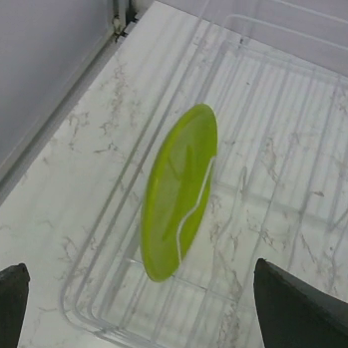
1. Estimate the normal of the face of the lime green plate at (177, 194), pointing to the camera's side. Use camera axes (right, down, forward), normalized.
x=0.91, y=0.23, z=-0.35
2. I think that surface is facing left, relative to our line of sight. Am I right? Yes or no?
No.
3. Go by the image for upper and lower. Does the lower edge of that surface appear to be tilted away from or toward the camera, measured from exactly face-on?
Away.
